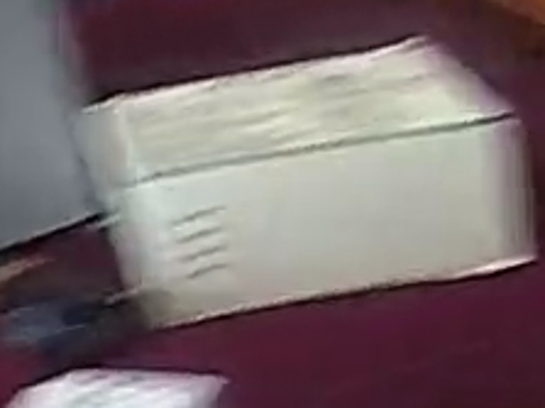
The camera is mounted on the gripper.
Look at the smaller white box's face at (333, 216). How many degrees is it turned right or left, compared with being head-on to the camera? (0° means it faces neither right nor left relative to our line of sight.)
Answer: right by 13°
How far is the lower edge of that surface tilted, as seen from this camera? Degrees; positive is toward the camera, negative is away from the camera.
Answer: -16
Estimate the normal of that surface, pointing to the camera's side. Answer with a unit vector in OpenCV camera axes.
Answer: x=0.18, y=0.27, z=-0.95
